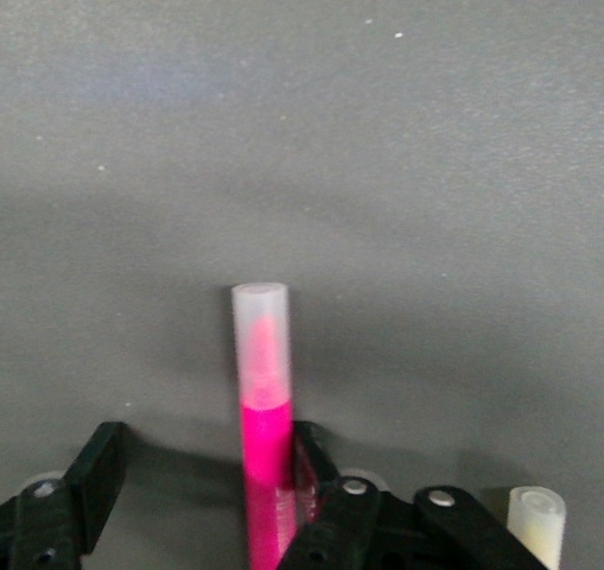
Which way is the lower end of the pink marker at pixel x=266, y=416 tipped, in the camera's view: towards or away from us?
away
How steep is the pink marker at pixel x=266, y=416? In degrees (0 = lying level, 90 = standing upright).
0 deg
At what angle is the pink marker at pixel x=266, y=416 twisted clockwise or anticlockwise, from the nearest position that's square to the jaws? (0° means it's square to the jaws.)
anticlockwise by 2 deg
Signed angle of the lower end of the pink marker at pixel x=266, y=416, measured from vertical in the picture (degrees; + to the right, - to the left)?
2
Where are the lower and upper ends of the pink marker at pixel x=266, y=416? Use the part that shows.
x=272, y=569 and x=261, y=283
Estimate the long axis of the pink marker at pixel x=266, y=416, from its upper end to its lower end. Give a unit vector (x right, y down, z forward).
x=0.02, y=0.97, z=0.23
